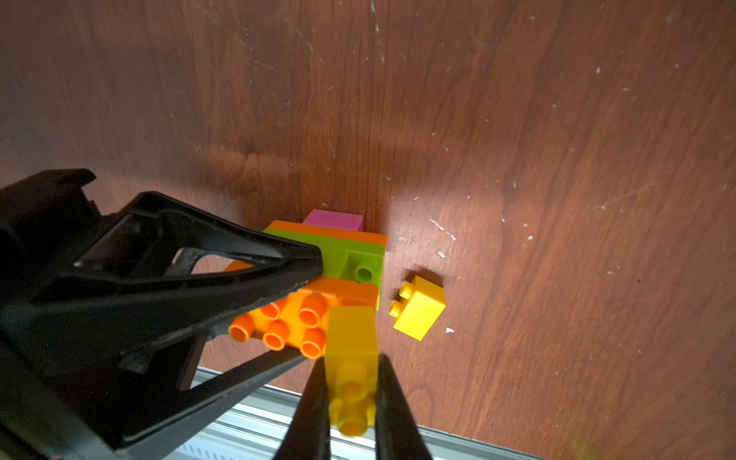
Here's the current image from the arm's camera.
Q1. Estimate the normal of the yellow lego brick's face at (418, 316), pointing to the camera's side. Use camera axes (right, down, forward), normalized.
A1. [-0.17, 0.43, -0.89]

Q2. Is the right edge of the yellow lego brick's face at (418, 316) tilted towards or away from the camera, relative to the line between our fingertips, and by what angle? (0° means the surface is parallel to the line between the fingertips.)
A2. Towards by 12°

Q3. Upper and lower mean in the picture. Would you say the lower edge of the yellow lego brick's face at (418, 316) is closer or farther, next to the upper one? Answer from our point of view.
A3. Farther

